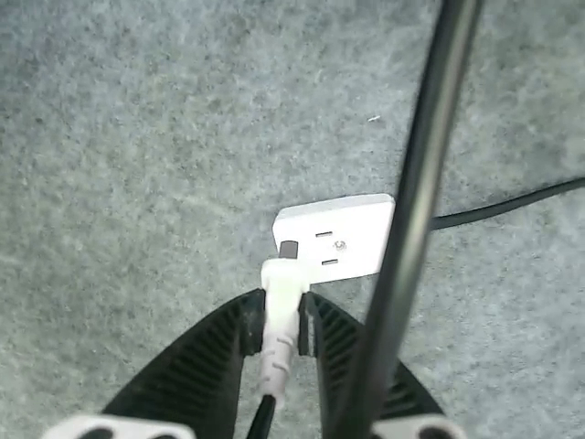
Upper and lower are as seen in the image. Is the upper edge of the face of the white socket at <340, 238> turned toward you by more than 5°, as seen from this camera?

Yes.

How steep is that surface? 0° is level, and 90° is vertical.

4°.

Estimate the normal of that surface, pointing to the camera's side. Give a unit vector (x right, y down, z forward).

x=-0.07, y=0.35, z=-0.93

